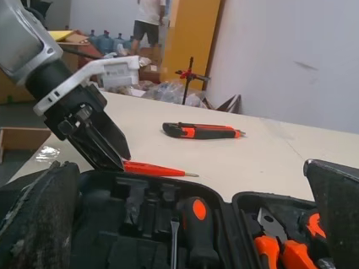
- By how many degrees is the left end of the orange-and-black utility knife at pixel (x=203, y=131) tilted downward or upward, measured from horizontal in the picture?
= 2° up.
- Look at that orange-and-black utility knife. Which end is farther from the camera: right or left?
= Right.
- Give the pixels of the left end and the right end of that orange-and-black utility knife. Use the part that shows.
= (x=162, y=130) and (x=244, y=133)
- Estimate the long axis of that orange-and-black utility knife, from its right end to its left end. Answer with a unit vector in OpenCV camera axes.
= [-0.88, -0.03, -0.47]
